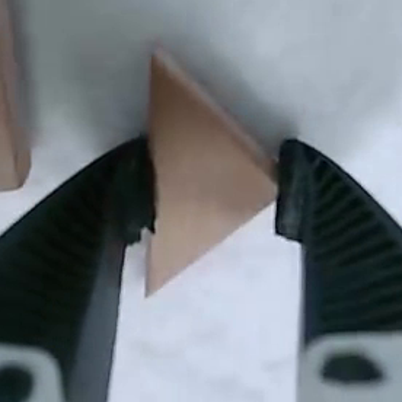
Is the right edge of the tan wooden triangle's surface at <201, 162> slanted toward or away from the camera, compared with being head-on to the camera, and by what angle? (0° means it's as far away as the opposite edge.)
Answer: Toward the camera by 2 degrees
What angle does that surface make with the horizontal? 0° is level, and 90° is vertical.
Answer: 3 degrees
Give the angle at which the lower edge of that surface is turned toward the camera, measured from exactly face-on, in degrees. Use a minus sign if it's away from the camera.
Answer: -27
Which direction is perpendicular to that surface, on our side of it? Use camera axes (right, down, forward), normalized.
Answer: x=-0.02, y=0.51, z=-0.86
